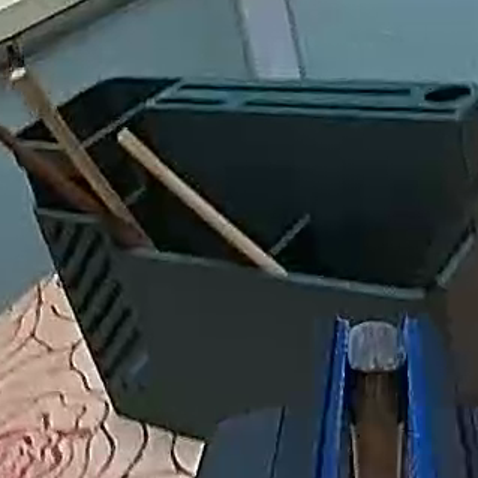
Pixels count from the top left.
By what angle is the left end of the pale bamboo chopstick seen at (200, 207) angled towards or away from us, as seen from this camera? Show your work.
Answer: Ends: left (119, 132); right (283, 280)
Axis, right to left (right, down, forward): (-0.73, -0.65, -0.20)
Result: towards by 9 degrees
